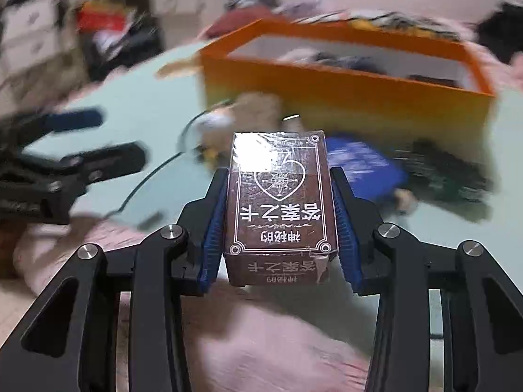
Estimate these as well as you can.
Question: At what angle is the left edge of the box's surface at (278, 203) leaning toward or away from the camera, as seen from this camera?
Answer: away from the camera by 1 deg

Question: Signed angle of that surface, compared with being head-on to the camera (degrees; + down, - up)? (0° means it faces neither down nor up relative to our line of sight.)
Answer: -27

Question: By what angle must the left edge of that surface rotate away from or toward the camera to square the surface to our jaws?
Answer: turn it toward the camera by 2 deg

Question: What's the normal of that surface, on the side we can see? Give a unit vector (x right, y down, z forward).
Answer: (-0.06, -0.48, -0.87)

